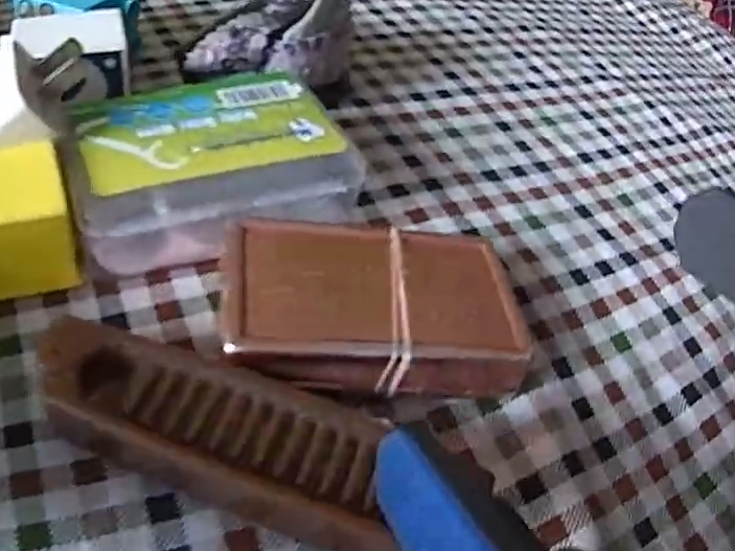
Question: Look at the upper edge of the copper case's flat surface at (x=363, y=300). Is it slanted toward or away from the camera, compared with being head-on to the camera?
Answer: Away from the camera.

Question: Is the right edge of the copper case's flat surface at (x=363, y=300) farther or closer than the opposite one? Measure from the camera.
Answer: Farther.

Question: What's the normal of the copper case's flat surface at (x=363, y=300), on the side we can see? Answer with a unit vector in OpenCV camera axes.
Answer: (0.24, -0.68, -0.70)

